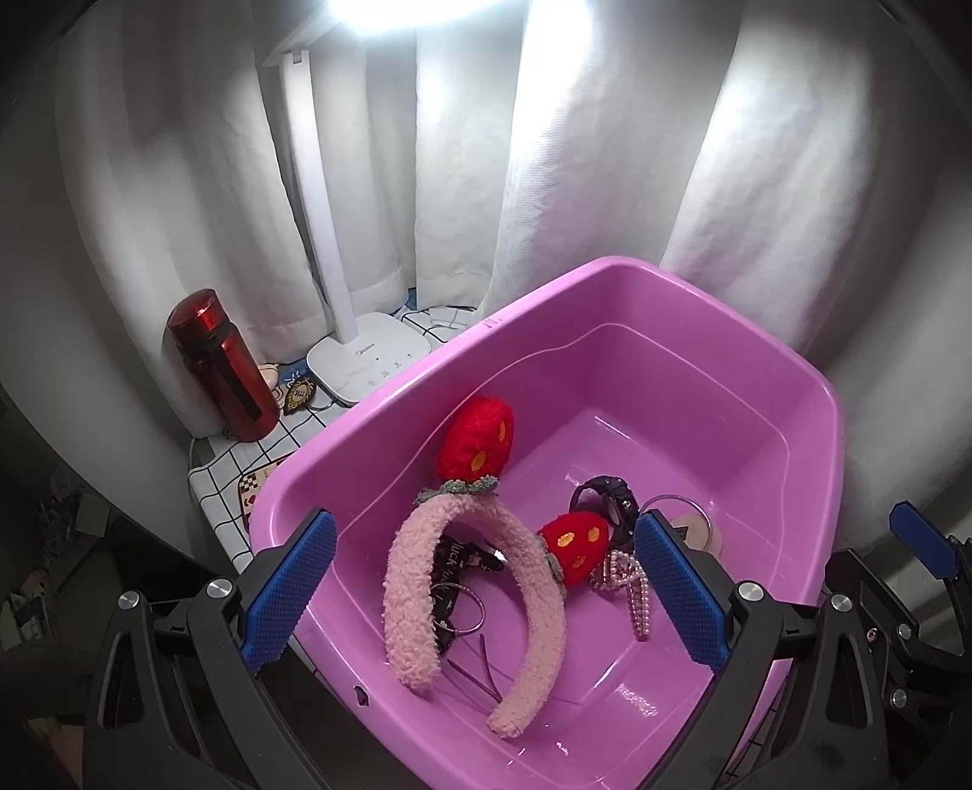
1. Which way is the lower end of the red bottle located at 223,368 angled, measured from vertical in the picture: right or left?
right
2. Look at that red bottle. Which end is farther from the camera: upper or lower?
lower
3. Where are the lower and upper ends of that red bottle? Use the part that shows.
268,435 and 184,297
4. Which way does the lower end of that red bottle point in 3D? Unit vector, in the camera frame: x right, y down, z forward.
(0.08, 0.70, 0.71)
